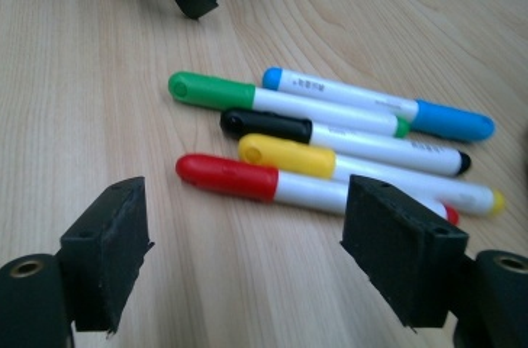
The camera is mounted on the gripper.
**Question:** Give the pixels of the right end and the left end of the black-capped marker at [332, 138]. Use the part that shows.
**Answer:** [469, 167] and [221, 114]

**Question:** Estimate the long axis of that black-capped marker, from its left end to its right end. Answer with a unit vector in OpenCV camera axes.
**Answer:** x=0.97, y=0.20, z=0.17

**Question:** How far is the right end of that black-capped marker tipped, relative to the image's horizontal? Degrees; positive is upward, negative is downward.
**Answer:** -12

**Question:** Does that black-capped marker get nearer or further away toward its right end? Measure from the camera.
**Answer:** further away

